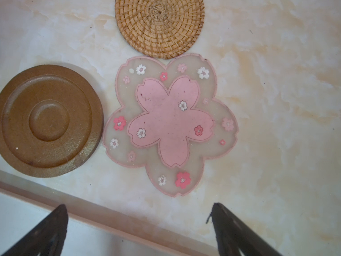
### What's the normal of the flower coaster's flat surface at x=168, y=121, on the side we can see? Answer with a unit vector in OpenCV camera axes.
(0.26, -0.10, -0.96)

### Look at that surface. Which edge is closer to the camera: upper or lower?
the lower edge

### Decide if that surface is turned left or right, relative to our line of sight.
right

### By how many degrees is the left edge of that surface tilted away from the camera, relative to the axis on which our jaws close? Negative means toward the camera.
-3

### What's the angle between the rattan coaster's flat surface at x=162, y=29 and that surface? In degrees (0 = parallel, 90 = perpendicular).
2 deg

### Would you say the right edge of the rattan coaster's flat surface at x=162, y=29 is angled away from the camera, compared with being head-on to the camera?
yes

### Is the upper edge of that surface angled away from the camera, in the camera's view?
yes

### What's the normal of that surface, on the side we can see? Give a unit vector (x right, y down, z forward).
(0.26, -0.07, -0.96)

